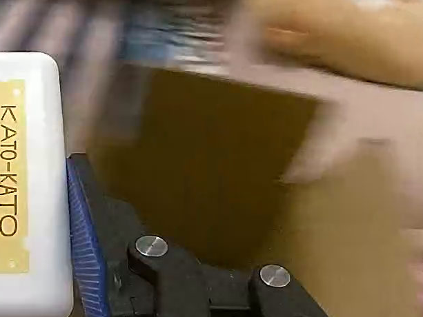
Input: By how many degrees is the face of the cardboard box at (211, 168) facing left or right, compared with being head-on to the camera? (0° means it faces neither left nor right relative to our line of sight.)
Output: left by 2 degrees
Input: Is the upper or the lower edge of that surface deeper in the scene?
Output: the lower edge
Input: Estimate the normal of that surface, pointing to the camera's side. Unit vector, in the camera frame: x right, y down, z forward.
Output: (-0.02, 0.69, -0.73)
